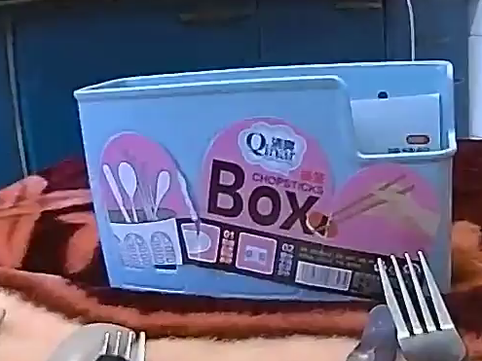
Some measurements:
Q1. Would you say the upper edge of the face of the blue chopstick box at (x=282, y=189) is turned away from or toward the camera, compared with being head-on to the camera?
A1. toward

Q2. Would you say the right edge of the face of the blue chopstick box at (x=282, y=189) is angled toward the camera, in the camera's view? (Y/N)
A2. Y

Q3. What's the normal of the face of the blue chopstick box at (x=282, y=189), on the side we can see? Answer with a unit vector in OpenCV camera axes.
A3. [-0.26, 0.27, -0.93]

